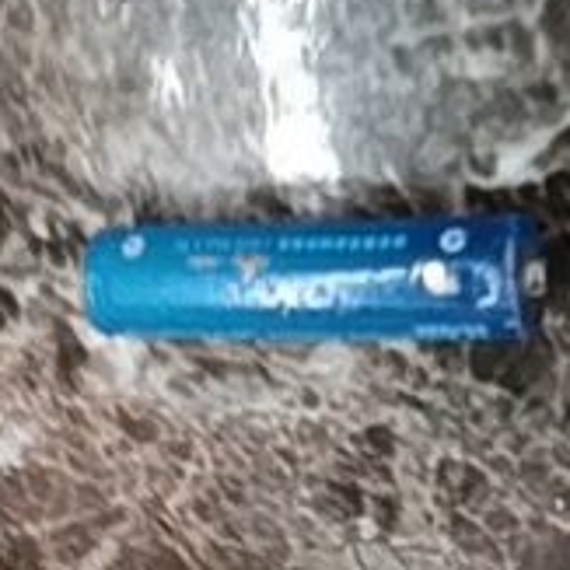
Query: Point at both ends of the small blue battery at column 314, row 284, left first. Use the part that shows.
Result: column 85, row 286 and column 543, row 277
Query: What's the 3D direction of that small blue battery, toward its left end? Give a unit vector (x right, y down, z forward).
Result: (-0.88, 0.03, 0.48)
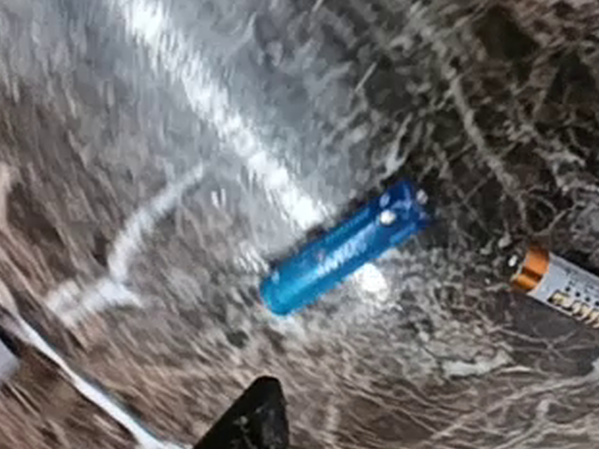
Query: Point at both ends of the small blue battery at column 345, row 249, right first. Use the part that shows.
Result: column 424, row 195 and column 265, row 303
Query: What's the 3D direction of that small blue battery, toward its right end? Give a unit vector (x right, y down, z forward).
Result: (0.71, -0.51, -0.48)
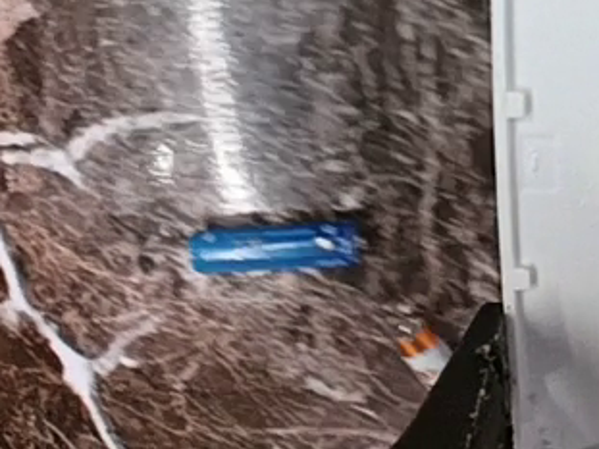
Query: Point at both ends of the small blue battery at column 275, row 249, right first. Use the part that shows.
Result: column 360, row 242 and column 190, row 253
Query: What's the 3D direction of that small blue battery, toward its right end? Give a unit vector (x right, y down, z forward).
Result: (0.95, -0.10, -0.30)
